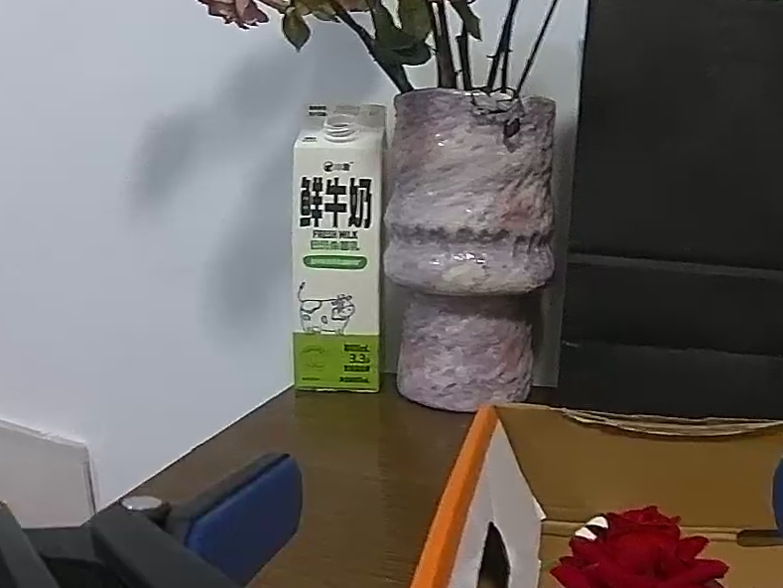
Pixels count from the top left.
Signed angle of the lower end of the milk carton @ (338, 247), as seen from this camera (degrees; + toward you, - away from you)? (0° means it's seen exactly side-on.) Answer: -5
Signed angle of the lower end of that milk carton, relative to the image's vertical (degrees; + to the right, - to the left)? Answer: -1
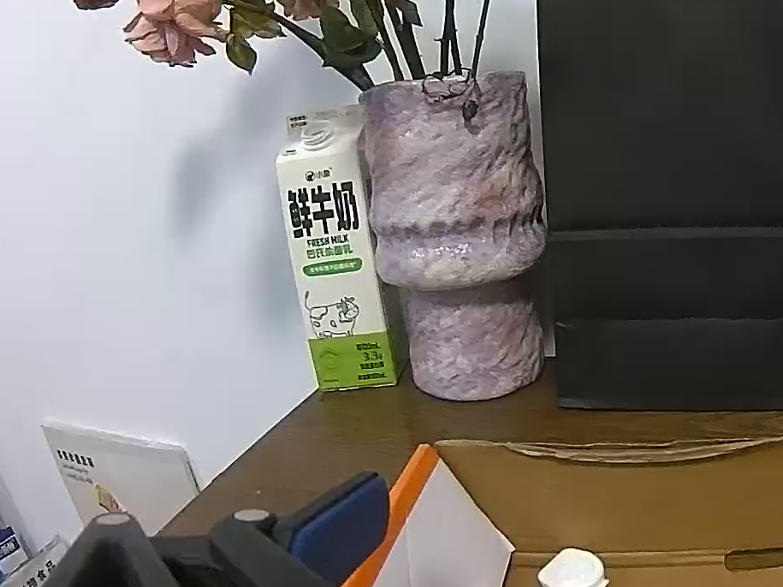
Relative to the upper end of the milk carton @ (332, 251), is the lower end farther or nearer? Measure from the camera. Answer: Farther
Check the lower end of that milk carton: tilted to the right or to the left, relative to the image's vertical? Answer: Right
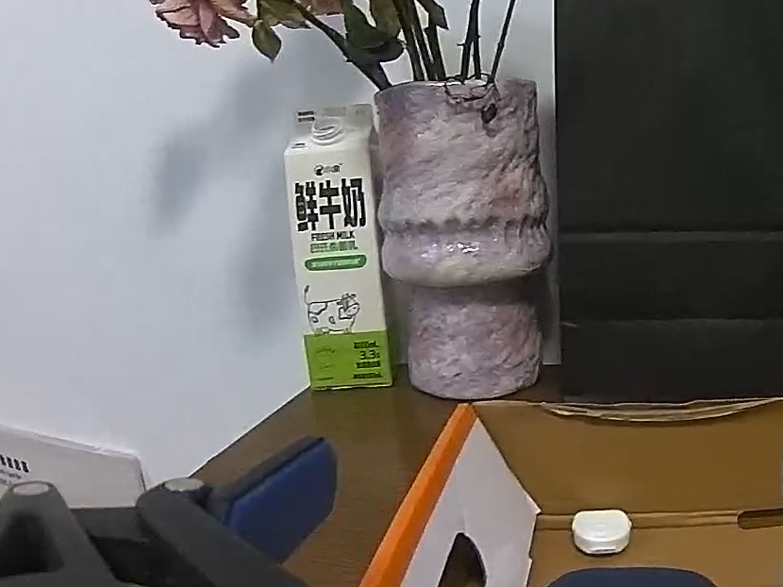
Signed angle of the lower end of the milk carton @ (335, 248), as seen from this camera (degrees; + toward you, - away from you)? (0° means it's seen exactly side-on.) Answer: -6
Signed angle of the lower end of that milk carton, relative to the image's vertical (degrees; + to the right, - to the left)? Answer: 6
